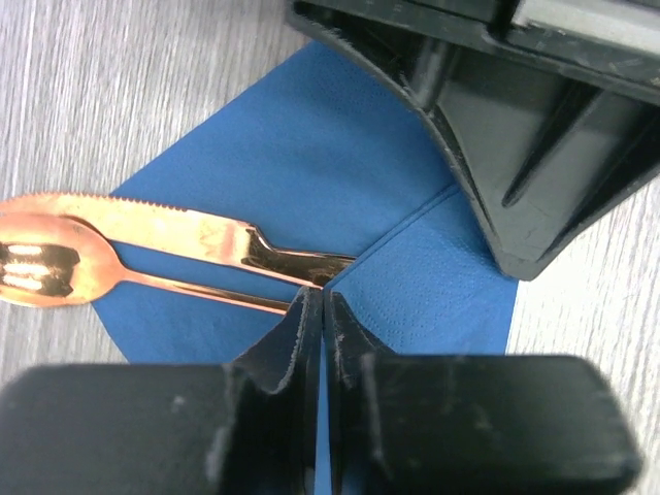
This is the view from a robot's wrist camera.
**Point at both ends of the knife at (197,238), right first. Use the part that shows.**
(349,278) and (4,188)

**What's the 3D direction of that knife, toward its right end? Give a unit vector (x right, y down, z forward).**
[0.97, 0.25, -0.07]

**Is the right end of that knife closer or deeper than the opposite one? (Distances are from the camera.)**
closer

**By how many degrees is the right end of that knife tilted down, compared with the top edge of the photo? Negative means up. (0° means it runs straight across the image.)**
15

